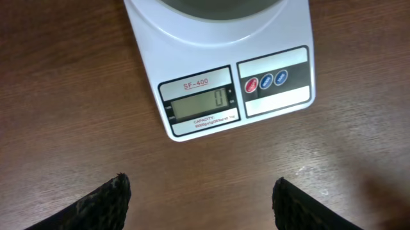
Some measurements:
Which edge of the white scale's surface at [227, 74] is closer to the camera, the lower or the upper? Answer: upper
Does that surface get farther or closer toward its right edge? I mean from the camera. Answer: farther
